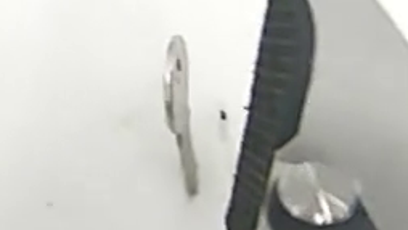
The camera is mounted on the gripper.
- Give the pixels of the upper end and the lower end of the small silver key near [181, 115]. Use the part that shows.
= [170, 34] and [191, 198]
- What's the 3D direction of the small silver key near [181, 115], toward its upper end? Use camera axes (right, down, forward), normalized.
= (-0.12, -0.97, 0.21)
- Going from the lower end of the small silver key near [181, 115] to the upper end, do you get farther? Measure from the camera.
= yes
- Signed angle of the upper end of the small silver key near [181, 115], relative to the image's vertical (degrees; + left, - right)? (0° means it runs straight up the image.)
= 7
